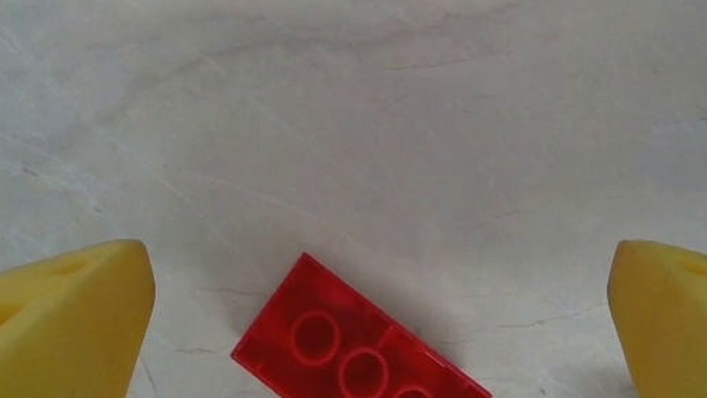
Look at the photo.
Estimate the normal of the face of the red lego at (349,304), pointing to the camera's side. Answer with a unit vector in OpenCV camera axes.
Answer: x=0.14, y=-0.10, z=-0.98
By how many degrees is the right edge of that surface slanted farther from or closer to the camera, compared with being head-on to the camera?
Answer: 8° farther
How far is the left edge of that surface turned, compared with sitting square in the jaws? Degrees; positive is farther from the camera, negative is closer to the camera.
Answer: -11
